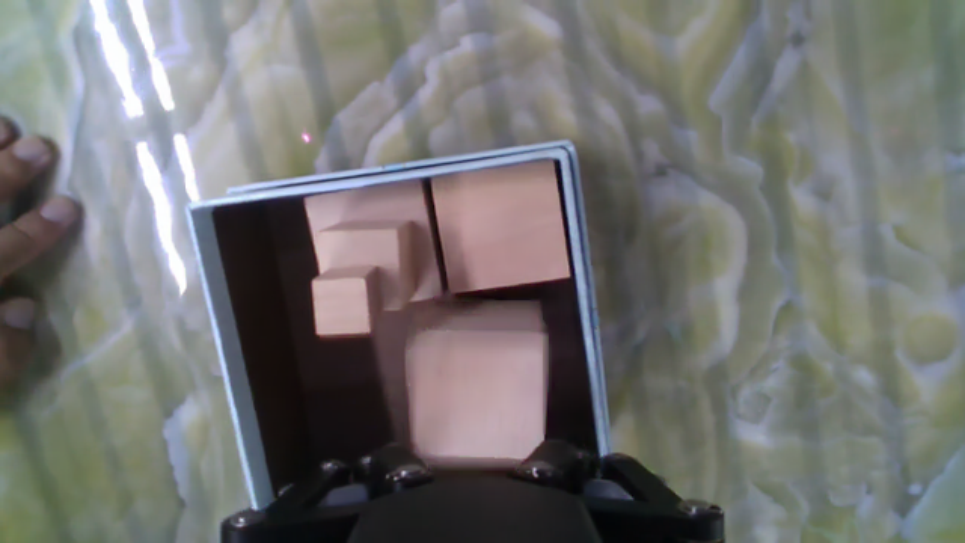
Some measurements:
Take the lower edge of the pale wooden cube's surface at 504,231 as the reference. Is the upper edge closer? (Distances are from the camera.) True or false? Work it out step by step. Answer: Normal (right, down, forward): (-0.11, 0.25, -0.96)
Result: True
